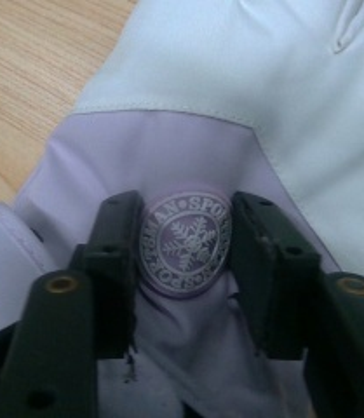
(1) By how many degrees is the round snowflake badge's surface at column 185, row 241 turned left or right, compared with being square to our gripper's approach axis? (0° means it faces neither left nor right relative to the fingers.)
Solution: right by 6 deg
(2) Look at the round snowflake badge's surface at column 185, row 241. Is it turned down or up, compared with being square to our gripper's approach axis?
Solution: up
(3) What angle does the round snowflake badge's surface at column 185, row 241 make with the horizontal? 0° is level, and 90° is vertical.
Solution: 11 deg
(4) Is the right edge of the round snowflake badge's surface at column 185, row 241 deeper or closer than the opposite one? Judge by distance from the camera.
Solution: deeper
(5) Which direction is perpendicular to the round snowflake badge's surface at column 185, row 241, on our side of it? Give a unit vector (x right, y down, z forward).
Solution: (0.19, -0.15, -0.97)
